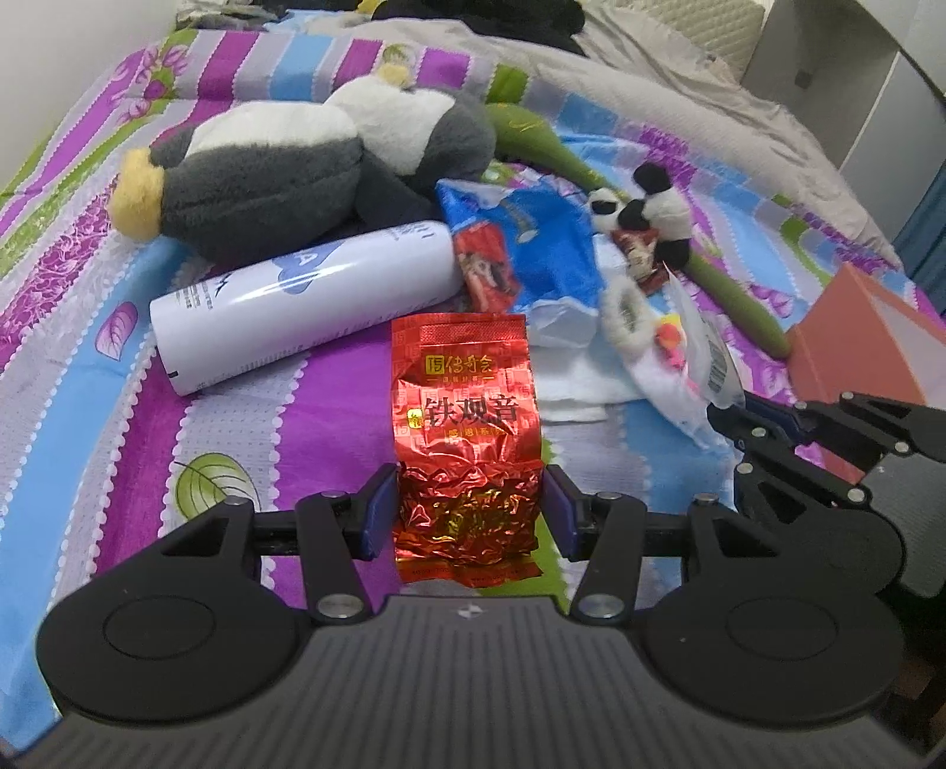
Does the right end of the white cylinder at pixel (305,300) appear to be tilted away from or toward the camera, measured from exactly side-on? Away.
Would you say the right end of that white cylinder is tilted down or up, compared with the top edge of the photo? Up.
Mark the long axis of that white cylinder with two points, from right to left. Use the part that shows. (457,257) and (159,353)
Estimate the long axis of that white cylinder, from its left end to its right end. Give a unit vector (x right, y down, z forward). [0.80, -0.35, 0.49]
